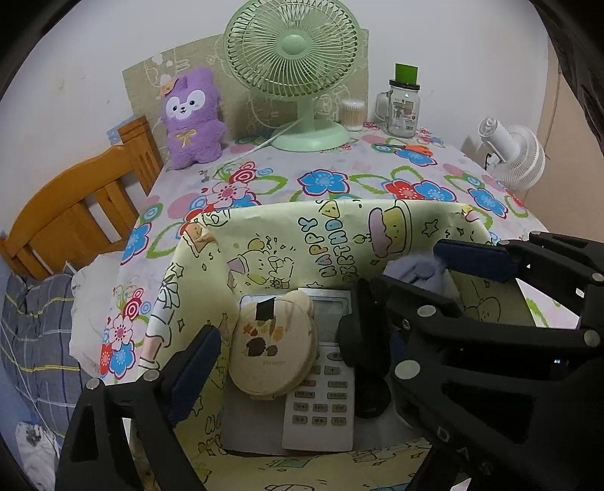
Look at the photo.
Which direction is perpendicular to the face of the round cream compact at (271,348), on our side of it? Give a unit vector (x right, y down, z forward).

[-0.46, -0.64, -0.62]

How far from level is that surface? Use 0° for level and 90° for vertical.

24 deg

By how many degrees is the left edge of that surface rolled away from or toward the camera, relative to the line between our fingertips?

away by 28 deg

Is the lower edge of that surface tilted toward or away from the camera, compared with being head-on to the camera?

toward

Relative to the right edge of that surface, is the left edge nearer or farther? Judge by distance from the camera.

farther

